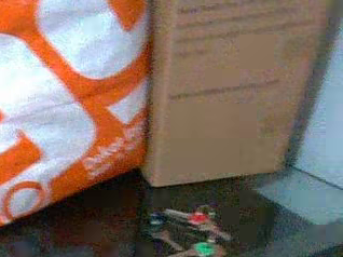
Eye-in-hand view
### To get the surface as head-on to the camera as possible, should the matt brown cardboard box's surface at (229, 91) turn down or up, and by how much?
turn it up by 21 degrees

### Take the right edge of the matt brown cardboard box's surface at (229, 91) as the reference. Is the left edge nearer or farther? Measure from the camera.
nearer

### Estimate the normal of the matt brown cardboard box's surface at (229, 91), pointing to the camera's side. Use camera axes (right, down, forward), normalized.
x=0.39, y=0.37, z=-0.84

